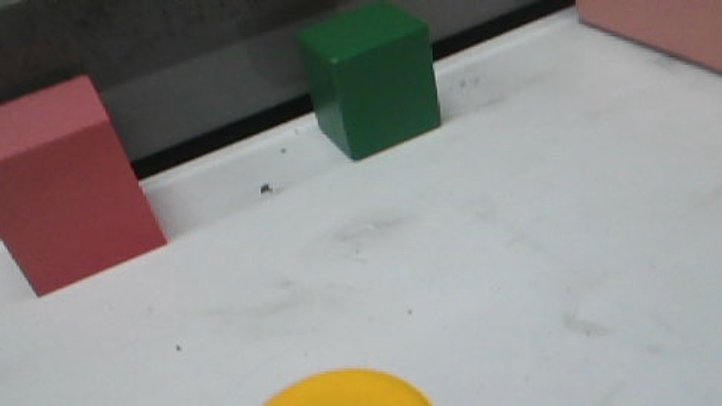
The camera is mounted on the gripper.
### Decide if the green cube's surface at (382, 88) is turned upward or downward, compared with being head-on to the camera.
Downward

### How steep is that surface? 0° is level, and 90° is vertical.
90 deg

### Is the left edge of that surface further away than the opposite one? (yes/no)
No

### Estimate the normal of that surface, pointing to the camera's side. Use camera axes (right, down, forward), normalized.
(0.38, 0.41, -0.83)

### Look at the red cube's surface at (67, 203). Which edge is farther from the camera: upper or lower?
The lower edge

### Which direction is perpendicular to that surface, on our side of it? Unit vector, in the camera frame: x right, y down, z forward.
(0.40, 0.41, -0.82)

